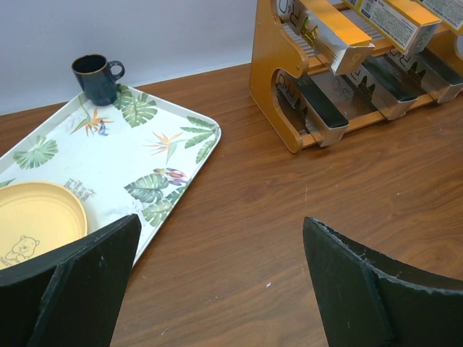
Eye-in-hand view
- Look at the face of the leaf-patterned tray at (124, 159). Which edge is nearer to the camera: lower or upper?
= The lower edge.
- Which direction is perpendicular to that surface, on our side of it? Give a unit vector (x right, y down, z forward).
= x=0.03, y=-0.57, z=-0.82
